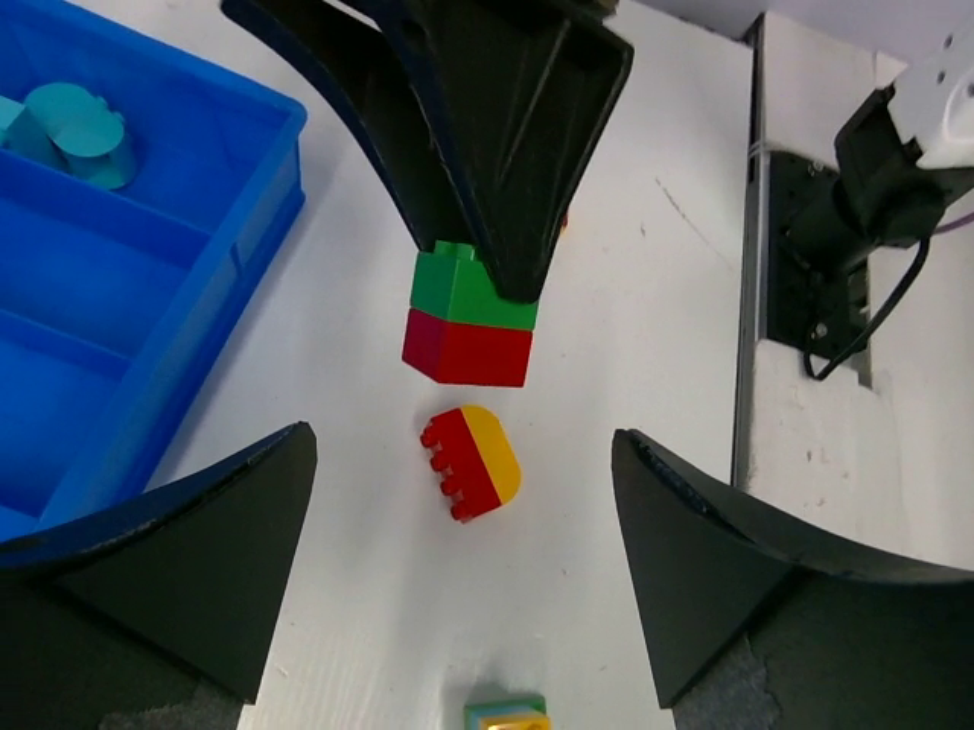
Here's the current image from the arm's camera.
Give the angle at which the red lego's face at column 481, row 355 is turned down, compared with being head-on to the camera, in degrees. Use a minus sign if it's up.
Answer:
14
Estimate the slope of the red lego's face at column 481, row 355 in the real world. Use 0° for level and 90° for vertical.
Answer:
35°
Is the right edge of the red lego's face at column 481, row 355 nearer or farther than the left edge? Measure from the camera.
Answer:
farther
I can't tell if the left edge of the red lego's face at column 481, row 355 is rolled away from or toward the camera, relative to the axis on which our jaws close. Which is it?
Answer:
toward
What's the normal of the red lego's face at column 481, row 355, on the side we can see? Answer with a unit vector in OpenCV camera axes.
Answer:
x=0.35, y=0.25, z=-0.90
